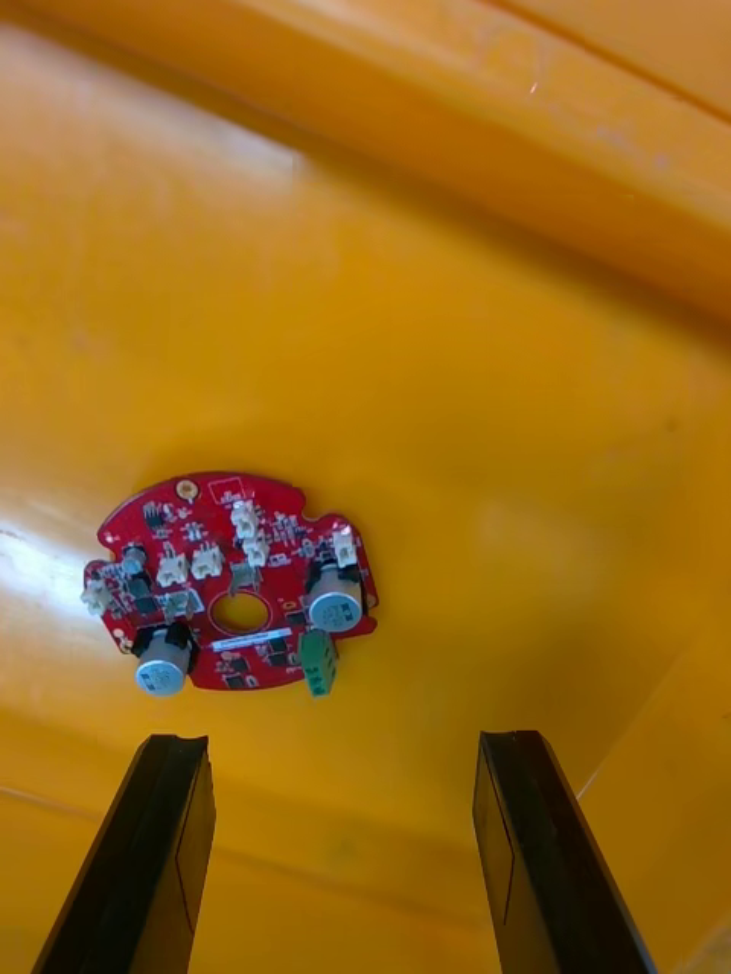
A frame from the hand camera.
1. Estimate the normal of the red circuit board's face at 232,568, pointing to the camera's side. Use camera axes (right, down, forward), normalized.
[0.07, 0.50, -0.86]
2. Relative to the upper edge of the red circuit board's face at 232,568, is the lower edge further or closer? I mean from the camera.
Further
